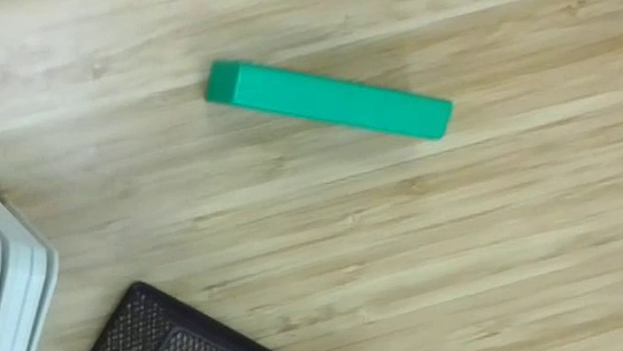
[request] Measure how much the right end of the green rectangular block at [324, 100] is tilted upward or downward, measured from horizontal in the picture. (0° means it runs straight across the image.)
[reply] down by 10 deg
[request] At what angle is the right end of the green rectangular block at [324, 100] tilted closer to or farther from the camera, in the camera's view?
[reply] farther by 26 deg
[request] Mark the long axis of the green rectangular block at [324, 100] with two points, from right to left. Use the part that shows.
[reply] [448, 122] and [208, 79]
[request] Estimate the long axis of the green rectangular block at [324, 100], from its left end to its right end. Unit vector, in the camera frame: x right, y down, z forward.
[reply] (0.88, 0.17, 0.44)
